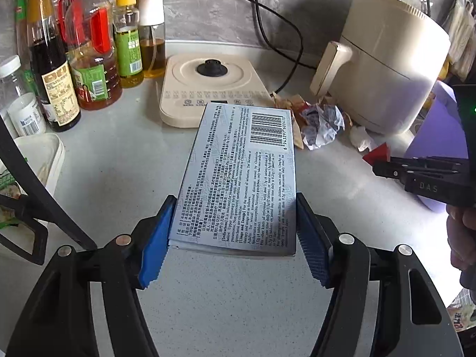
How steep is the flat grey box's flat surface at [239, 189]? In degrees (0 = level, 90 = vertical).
10 degrees
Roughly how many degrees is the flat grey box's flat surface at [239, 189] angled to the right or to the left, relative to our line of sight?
4 degrees right
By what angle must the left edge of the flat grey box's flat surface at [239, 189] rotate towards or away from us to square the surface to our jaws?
turn it 1 degree away from us
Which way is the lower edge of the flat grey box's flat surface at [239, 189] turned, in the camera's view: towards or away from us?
towards
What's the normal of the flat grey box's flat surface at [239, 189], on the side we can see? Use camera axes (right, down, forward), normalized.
x=0.05, y=-0.48, z=-0.88
